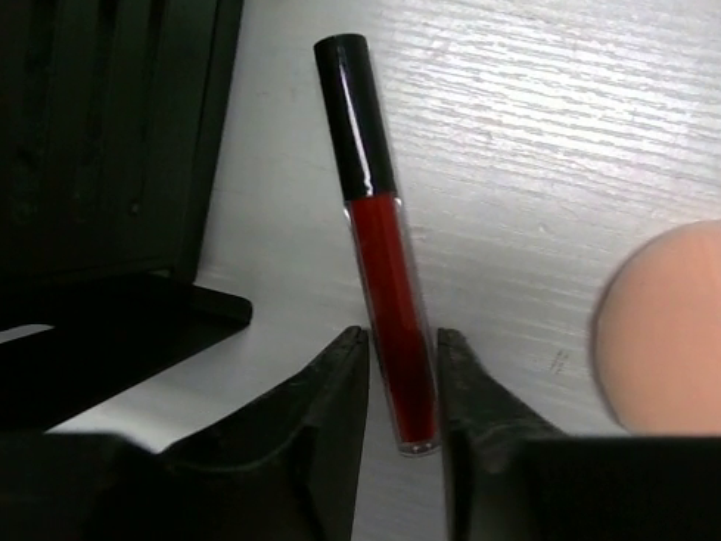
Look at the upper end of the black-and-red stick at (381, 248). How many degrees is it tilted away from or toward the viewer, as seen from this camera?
Toward by 2°
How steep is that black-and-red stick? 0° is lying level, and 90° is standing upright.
1°
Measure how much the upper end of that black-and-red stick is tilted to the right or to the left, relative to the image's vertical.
Left by 12°
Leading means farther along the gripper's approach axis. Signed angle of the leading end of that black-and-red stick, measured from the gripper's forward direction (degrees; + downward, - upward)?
-45
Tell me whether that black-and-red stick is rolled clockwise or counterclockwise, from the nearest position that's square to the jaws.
CCW
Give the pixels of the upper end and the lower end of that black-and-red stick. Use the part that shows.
(337, 34) and (423, 454)
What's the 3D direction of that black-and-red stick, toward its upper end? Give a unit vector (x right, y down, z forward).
x=-0.20, y=-0.98, z=-0.06
